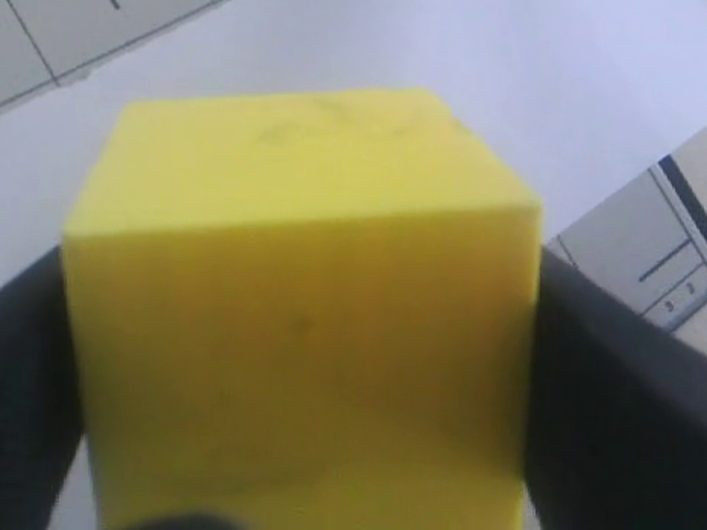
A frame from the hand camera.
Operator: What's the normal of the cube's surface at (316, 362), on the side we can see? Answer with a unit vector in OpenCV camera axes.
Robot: (0.16, 0.41, -0.90)
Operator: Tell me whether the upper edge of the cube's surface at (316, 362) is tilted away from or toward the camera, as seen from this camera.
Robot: toward the camera
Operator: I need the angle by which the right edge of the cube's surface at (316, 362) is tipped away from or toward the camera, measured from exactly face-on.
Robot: 8° away from the camera
